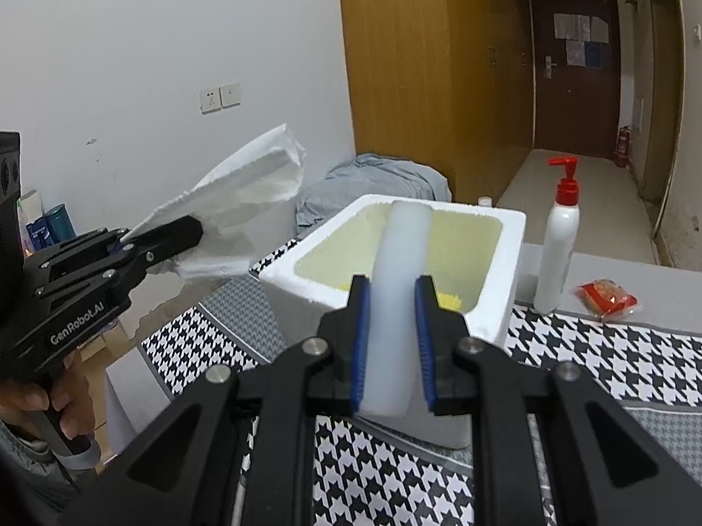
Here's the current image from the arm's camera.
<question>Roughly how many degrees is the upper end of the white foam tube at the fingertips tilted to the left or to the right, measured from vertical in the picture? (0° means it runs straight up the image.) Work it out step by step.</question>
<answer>Ends: upper (404, 201); lower (385, 416)
Result: right by 5°</answer>
